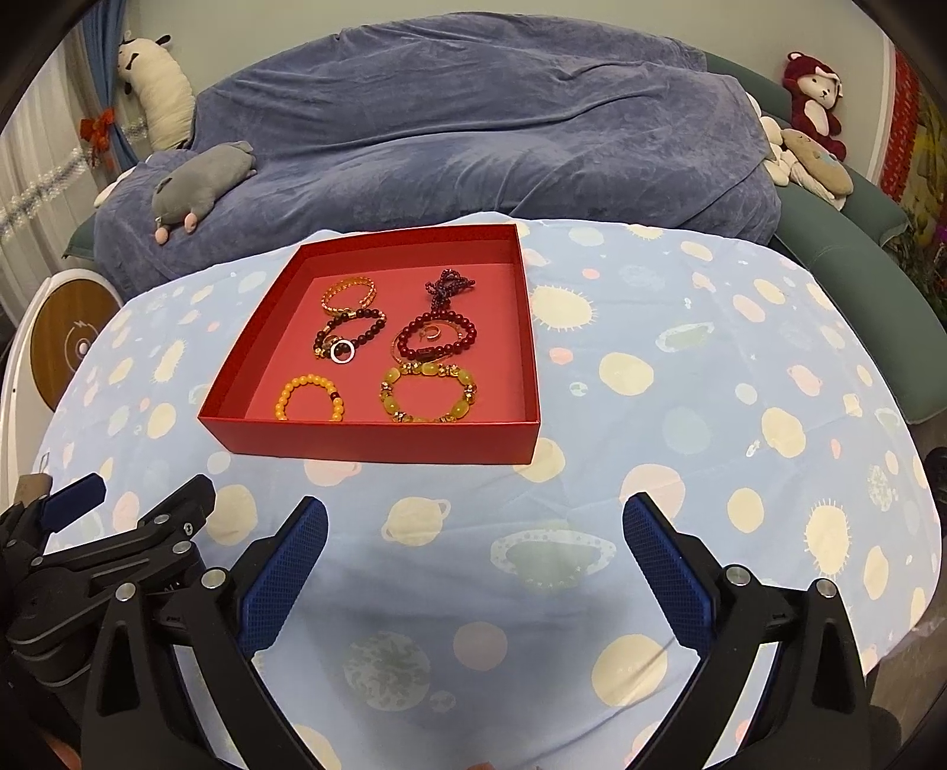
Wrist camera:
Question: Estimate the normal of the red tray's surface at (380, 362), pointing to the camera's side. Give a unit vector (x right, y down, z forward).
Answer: x=-0.06, y=-0.63, z=-0.78

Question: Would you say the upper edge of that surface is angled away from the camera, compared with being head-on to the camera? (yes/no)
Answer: Yes

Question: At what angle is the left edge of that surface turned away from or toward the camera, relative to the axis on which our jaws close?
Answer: Away by 3°

